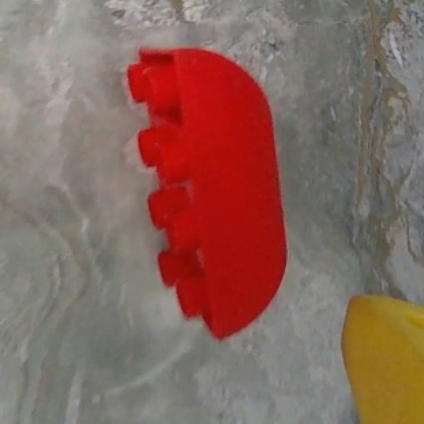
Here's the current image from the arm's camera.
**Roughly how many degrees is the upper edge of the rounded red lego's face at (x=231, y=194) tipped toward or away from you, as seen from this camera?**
toward by 17°

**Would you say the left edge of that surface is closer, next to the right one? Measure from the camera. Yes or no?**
yes

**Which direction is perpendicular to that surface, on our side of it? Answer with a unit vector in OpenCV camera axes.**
[0.27, 0.31, -0.91]

